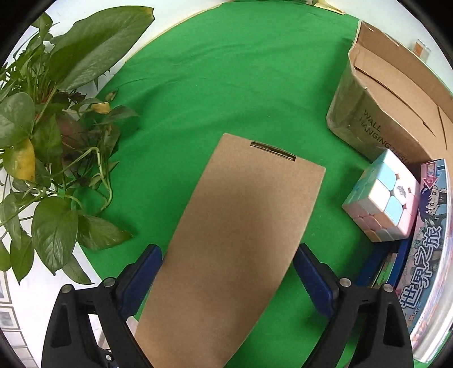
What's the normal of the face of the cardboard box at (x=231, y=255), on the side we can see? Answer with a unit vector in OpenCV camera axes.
(-0.17, -0.25, -0.95)
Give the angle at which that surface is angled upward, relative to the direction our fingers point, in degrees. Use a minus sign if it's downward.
25
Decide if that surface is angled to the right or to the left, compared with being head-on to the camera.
Left.
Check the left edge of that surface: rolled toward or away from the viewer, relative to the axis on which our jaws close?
Away.
